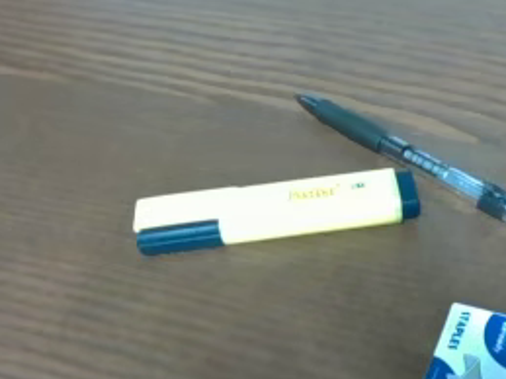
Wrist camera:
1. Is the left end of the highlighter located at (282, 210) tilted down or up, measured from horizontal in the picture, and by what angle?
Down by 7°.
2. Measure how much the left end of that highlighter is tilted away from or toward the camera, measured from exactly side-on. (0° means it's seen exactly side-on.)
Away by 3°.
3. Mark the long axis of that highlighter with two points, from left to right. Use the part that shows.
(134, 230) and (418, 193)
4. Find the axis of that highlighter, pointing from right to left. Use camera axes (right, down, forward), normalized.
[-0.99, 0.14, 0.09]
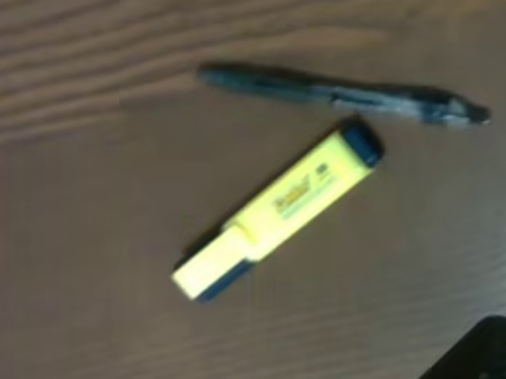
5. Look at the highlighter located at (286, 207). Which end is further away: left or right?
Left.
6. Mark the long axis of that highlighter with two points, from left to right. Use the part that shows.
(185, 292) and (373, 133)
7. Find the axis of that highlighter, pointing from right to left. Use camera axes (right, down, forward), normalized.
[-0.64, 0.61, 0.47]
